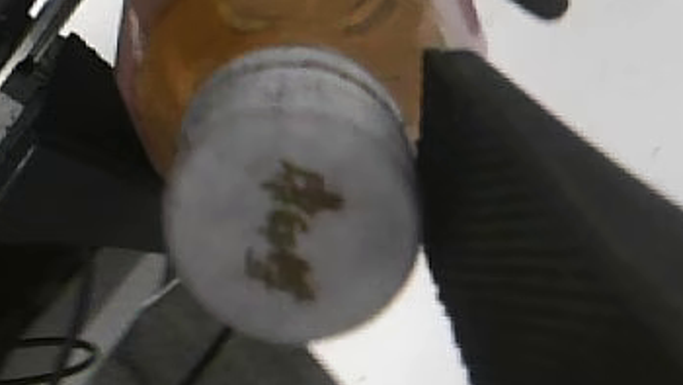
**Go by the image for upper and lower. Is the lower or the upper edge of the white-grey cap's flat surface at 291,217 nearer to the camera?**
Upper.

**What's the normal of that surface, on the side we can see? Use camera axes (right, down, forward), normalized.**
(0.02, 0.35, -0.93)

